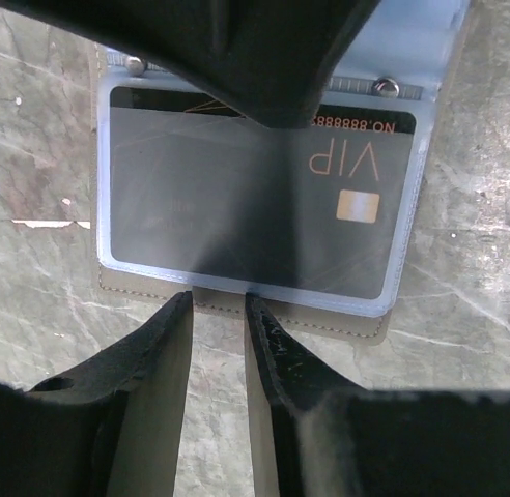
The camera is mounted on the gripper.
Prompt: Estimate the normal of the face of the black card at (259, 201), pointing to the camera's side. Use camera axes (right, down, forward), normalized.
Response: [-0.14, 0.36, -0.92]

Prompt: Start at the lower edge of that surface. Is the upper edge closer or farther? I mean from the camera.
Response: closer

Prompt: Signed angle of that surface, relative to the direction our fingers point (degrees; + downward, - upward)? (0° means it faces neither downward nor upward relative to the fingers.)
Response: -29

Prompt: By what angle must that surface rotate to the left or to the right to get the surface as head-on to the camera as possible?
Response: turn it 8 degrees right

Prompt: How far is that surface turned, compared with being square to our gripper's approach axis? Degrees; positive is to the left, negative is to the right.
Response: 12

